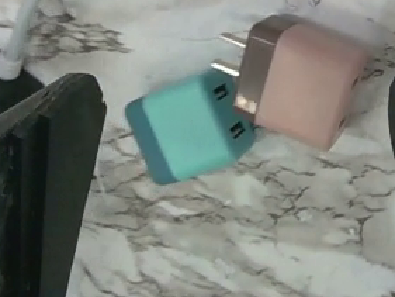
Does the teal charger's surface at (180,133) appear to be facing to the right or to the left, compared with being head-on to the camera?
left
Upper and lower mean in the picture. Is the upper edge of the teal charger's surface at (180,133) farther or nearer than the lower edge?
nearer
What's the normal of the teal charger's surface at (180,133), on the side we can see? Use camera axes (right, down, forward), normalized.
x=-0.46, y=0.34, z=-0.82
